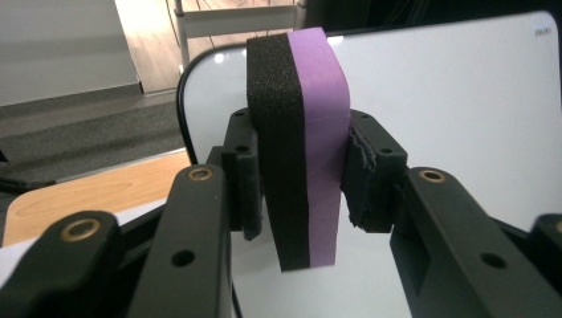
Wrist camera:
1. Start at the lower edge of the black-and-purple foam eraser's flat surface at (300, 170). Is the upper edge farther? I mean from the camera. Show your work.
Normal (right, down, forward): (0.08, 0.54, -0.84)
Result: no
